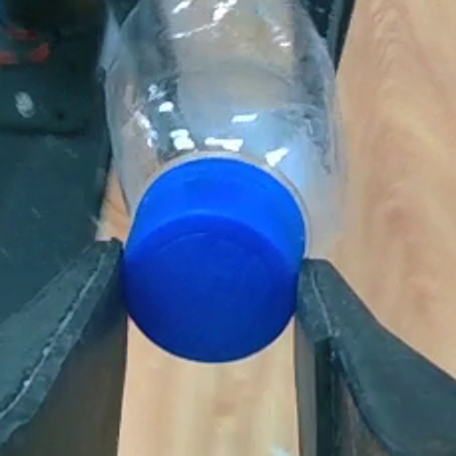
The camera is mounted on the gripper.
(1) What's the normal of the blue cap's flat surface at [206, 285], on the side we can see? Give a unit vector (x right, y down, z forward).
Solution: (-0.10, 0.38, -0.92)
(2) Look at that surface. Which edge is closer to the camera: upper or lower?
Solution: The upper edge
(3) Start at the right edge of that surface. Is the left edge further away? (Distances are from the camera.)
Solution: Yes
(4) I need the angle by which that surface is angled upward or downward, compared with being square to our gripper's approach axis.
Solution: 32 deg upward
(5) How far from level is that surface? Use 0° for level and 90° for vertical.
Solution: 57 deg
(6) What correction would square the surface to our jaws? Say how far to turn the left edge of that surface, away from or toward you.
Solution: Turn it 4 deg toward me
